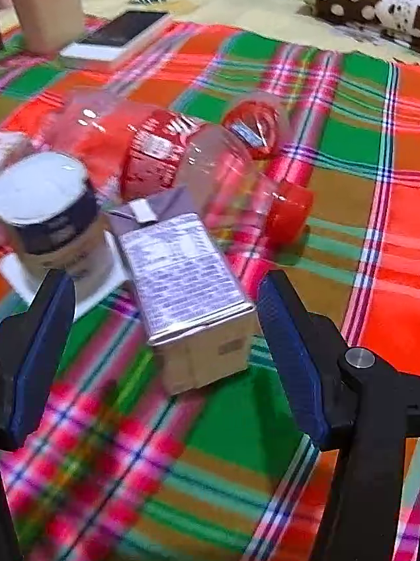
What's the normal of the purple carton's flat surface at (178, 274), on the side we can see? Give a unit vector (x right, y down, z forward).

(0.00, -0.56, -0.83)

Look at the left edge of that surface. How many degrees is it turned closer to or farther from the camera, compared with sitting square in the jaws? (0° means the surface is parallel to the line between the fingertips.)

farther from the camera by 5 degrees

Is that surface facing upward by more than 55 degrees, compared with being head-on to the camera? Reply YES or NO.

NO

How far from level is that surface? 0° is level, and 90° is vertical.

2 degrees

